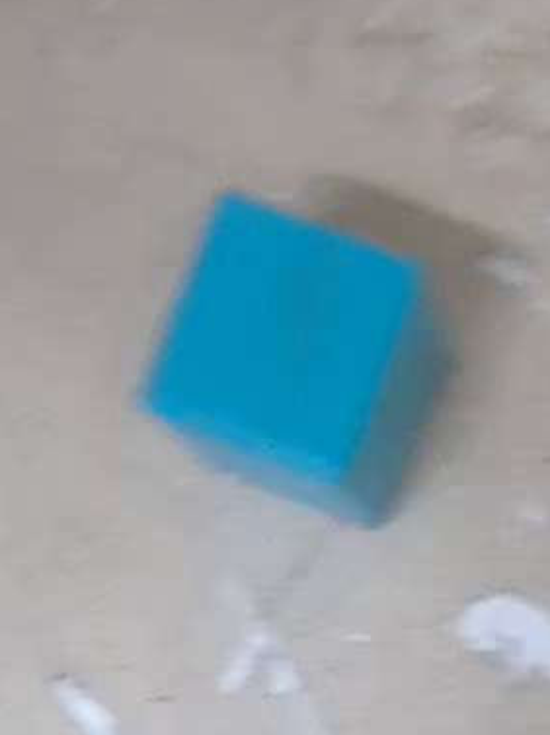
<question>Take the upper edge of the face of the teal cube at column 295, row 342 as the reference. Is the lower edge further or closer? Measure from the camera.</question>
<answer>Closer</answer>
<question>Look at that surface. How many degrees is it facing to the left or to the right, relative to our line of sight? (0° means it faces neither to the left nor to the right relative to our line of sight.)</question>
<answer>To the left by 13°</answer>
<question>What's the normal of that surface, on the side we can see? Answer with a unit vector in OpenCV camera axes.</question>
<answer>(-0.23, -0.30, -0.93)</answer>
